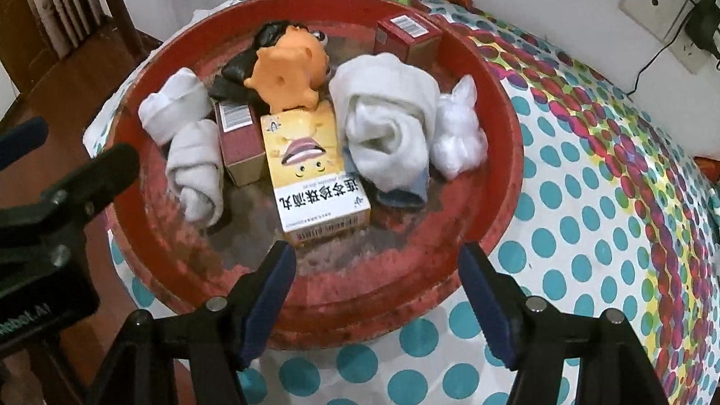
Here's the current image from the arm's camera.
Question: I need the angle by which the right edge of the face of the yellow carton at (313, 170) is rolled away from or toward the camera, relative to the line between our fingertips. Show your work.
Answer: Normal (right, down, forward): [0.05, -0.41, -0.91]
Line between the fingertips: [1.00, 0.01, -0.05]
Result: away by 5 deg

